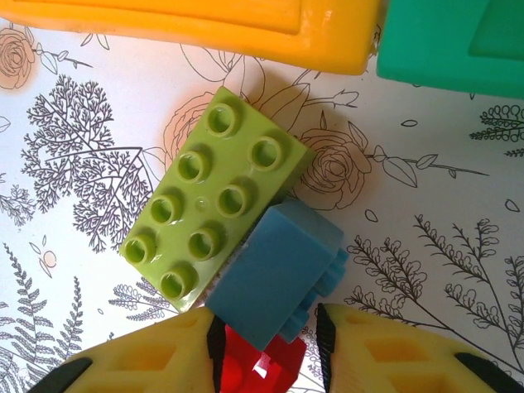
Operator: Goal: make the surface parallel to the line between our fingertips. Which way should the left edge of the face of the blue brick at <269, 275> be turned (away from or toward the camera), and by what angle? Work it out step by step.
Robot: Normal (right, down, forward): [-0.23, 0.04, -0.97]
Line between the fingertips: [1.00, -0.02, -0.02]
Result: turn it toward the camera by 13 deg
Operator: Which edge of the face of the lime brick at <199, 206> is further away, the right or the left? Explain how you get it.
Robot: Normal (right, down, forward): [-0.31, 0.05, -0.95]
Result: left
